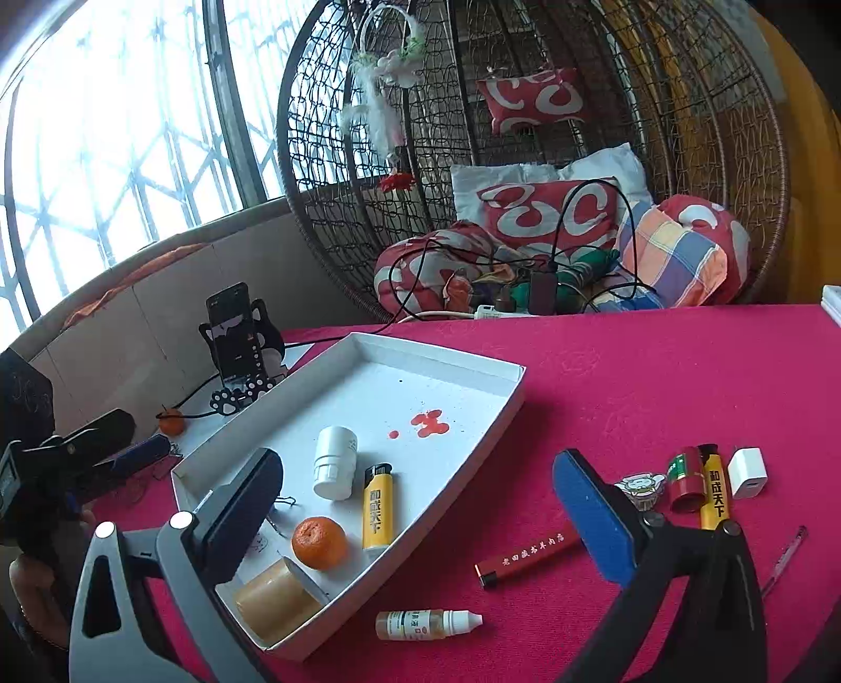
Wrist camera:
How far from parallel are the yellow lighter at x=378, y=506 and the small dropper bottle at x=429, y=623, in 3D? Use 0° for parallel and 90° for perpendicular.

83 deg

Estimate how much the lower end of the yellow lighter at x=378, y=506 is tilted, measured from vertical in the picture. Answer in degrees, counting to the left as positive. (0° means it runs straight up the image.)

-1

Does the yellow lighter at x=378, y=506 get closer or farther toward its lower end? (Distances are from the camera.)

closer

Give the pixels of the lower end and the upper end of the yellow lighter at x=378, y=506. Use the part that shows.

x=379, y=549 and x=378, y=463

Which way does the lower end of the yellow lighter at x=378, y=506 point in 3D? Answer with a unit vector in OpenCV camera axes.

(0.10, 0.47, -0.88)

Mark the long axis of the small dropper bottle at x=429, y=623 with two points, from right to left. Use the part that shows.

x=482, y=620 and x=375, y=622

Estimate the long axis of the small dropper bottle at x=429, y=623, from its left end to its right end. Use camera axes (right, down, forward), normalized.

(0.99, -0.12, -0.09)

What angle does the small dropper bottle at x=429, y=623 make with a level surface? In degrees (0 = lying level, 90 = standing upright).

6 deg

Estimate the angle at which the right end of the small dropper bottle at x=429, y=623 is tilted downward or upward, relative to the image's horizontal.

upward by 1 deg

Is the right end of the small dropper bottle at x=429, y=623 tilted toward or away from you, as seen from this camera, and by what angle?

toward me by 7 deg

